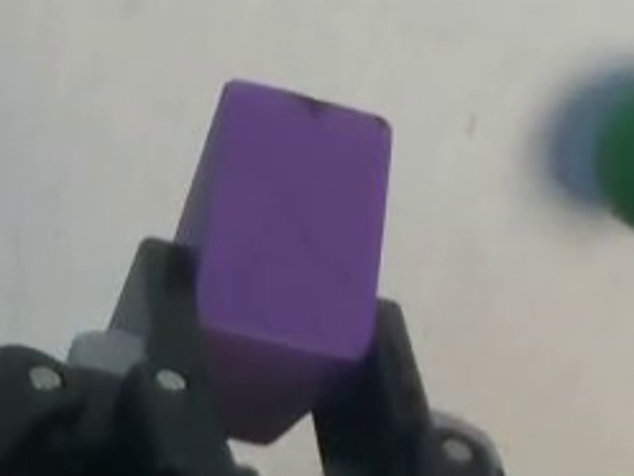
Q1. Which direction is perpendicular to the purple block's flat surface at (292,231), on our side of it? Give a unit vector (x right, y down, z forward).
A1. x=0.26, y=-0.52, z=-0.81

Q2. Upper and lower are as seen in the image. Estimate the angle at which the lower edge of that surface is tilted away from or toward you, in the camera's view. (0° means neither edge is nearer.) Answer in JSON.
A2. {"direction": "toward", "degrees": 33}

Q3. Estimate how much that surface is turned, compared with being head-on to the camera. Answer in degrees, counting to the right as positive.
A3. 17

